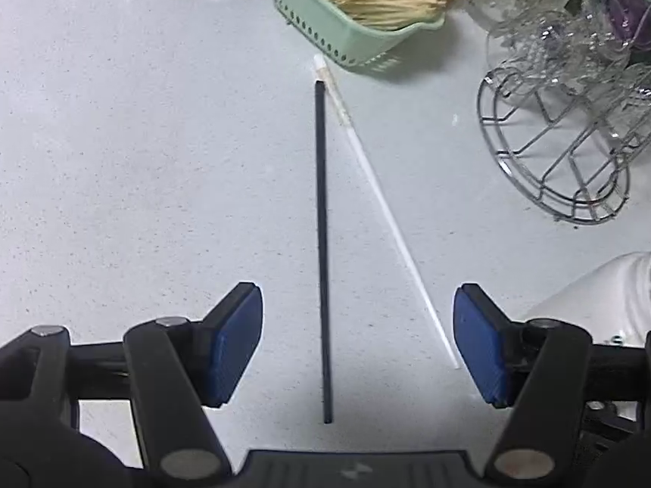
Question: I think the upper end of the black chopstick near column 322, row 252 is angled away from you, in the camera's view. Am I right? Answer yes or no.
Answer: Yes

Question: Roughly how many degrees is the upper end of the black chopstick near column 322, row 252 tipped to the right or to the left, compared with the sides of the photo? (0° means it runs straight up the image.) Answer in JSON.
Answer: {"direction": "left", "degrees": 2}

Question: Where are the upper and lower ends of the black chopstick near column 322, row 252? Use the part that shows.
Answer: column 319, row 79 and column 328, row 423

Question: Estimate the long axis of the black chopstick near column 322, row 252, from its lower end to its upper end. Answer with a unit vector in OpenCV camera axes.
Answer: (-0.02, -0.90, 0.43)

